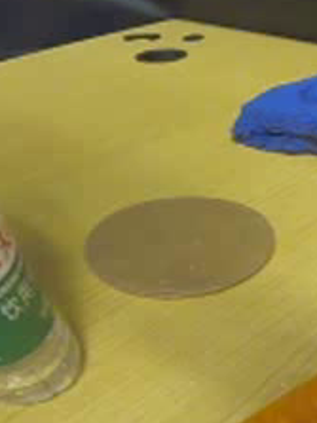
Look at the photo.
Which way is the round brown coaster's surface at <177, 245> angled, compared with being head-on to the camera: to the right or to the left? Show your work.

Normal (right, down, forward): [-0.15, -0.84, -0.53]
Result: to the left

